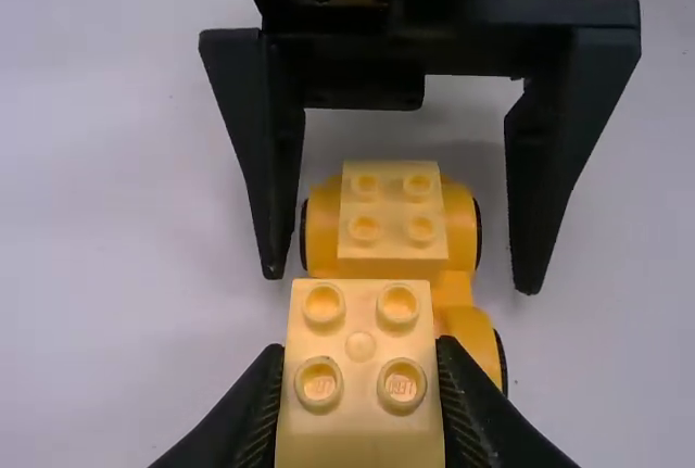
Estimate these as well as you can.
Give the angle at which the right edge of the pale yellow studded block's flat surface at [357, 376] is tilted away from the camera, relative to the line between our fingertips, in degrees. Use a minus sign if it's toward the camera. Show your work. Normal (right, down, forward): x=-0.07, y=-0.58, z=-0.81
Line between the fingertips: x=1.00, y=-0.01, z=-0.03
Result: -3
